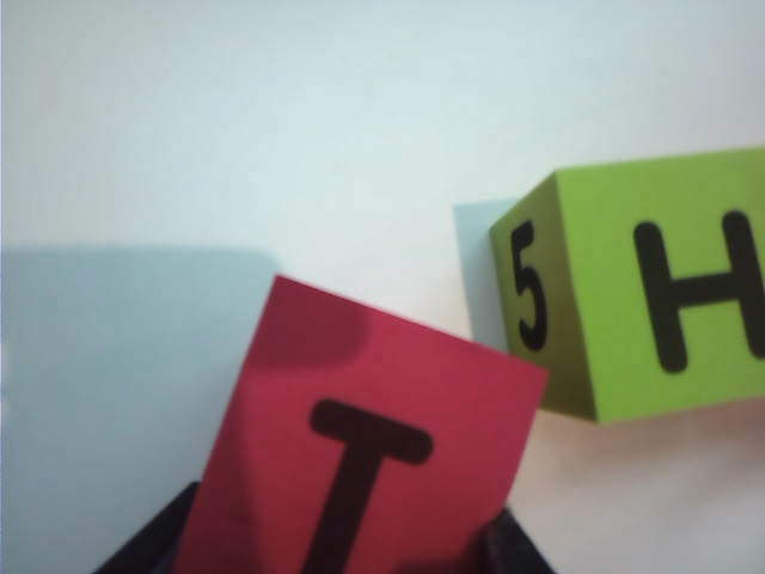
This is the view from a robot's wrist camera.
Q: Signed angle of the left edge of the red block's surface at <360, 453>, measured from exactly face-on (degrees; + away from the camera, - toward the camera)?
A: -3
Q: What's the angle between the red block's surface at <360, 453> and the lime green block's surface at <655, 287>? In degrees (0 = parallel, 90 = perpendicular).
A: 4°.
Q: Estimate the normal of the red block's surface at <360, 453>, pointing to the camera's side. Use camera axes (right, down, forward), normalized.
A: (0.09, -0.07, -0.99)
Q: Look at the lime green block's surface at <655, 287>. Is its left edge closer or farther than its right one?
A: Closer.
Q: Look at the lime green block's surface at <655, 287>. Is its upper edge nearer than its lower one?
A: Nope.
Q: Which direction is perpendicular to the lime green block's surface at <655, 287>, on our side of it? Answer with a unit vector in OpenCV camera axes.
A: (0.07, -0.14, -0.99)
